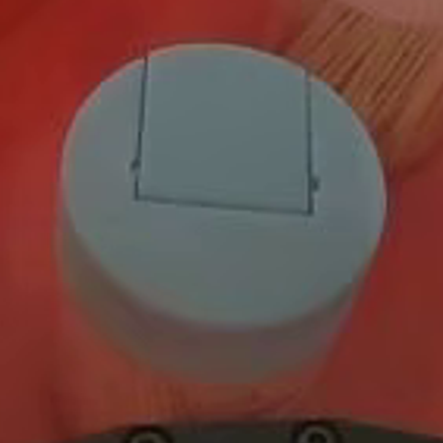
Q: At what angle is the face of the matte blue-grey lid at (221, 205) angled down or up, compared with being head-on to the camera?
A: up by 26°
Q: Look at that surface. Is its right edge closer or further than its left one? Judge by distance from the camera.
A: further
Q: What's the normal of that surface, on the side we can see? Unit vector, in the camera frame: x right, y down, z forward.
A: (0.15, -0.42, -0.89)
